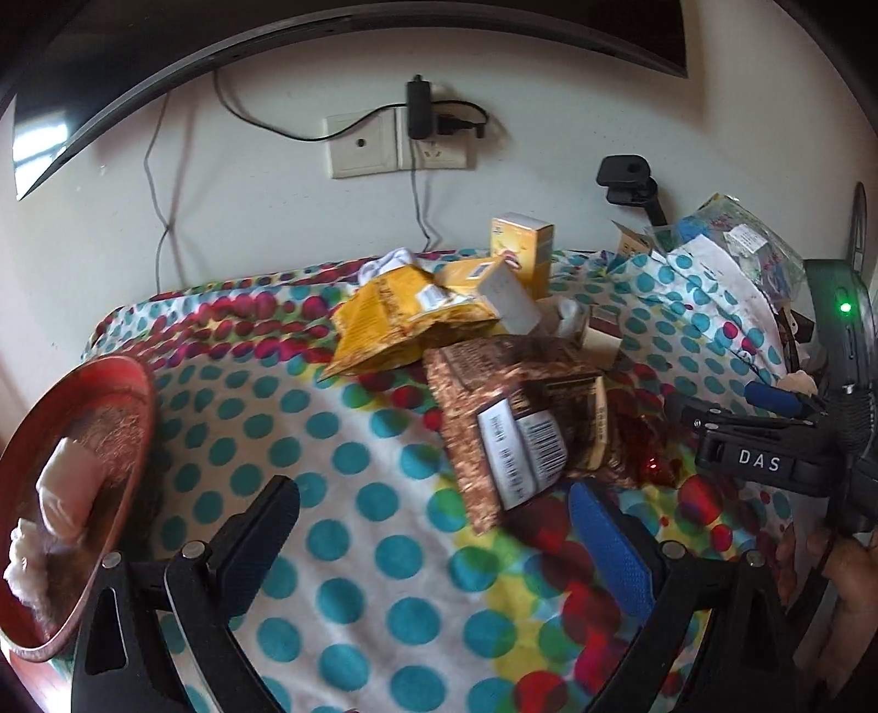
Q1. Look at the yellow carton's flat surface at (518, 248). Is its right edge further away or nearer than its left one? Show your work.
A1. Normal (right, down, forward): x=-0.74, y=0.46, z=-0.49
Result: Nearer.

